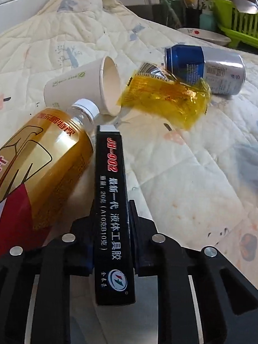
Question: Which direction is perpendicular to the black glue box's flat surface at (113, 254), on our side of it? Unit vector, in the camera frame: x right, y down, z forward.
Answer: (0.14, -0.58, -0.81)

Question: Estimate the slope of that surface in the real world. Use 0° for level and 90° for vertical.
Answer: 13 degrees.

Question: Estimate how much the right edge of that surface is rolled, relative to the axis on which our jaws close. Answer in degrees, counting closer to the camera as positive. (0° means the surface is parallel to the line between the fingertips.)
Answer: -3

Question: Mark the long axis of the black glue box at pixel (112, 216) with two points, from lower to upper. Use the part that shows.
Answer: (115, 305) and (109, 124)

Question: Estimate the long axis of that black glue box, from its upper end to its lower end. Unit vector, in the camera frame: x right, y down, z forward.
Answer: (0.09, 0.83, -0.55)

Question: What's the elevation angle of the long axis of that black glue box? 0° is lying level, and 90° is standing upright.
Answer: 1 degree.

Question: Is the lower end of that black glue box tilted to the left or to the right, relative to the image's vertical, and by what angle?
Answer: To the right by 2 degrees.

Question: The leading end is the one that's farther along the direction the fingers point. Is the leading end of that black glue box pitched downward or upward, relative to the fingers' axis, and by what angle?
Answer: Upward by 38 degrees.

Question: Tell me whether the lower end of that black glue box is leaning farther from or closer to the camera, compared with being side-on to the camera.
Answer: Closer to the camera.

